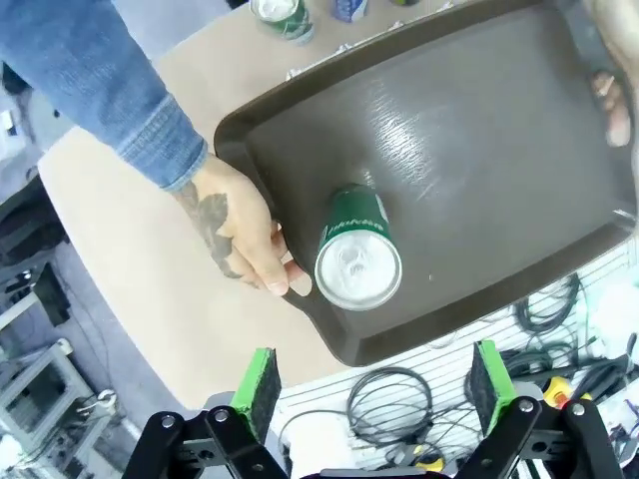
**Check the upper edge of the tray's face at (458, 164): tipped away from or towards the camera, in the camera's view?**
towards the camera

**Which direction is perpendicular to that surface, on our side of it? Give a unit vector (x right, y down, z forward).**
x=-0.08, y=0.35, z=-0.93

